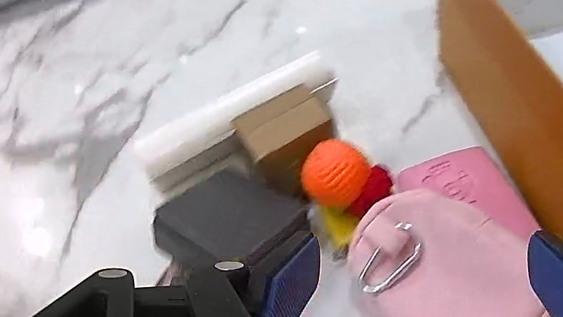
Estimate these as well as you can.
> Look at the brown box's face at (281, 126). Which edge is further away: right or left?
The left edge.
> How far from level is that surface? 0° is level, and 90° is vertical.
3°.
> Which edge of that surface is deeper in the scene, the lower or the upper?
The upper edge.
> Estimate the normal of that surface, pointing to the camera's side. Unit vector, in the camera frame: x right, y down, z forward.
(-0.24, -0.61, -0.75)
